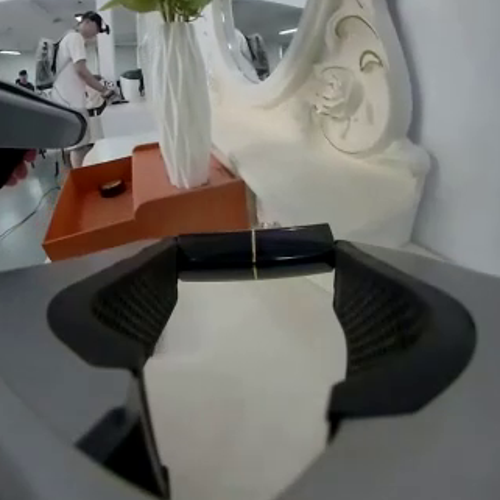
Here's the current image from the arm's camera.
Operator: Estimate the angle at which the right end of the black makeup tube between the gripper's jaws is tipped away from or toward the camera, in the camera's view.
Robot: 1° toward the camera
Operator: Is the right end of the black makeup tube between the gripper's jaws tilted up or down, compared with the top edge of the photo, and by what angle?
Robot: 4° up
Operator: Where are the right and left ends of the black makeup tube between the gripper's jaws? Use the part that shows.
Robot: (336, 246) and (176, 258)
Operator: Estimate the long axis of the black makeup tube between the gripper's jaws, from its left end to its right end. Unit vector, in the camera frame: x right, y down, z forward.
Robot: [1.00, -0.07, -0.04]
